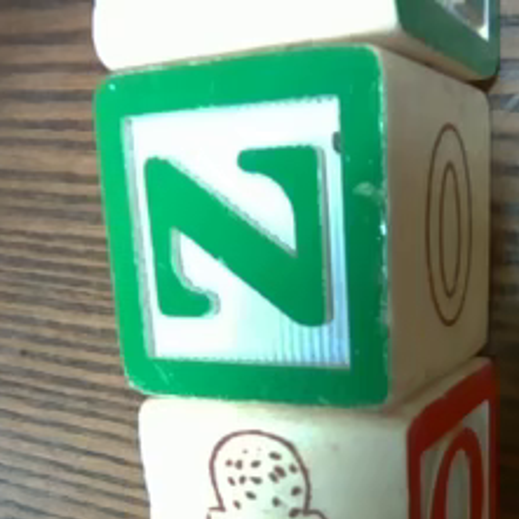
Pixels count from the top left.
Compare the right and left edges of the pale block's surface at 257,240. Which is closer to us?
the right edge
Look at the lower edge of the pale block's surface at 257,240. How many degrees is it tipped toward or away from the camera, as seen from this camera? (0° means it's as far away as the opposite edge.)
away from the camera by 5°
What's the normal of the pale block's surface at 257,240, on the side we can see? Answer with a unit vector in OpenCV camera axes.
[-0.50, 0.09, -0.86]
